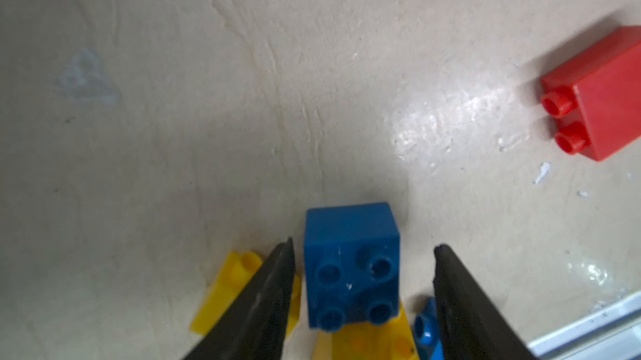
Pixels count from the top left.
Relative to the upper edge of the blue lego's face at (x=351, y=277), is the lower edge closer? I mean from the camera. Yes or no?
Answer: No.
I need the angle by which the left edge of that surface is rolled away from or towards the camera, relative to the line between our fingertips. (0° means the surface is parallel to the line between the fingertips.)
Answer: Towards by 5°.
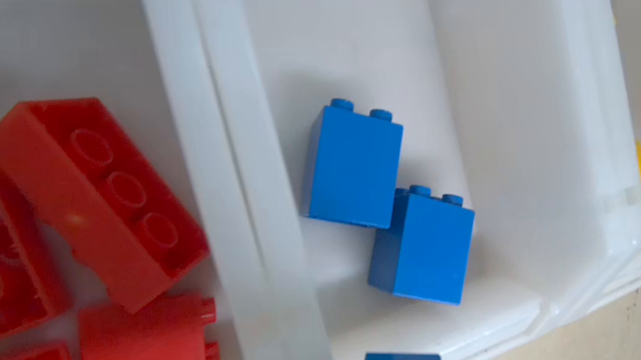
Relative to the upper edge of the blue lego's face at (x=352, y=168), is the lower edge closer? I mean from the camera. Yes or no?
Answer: Yes.
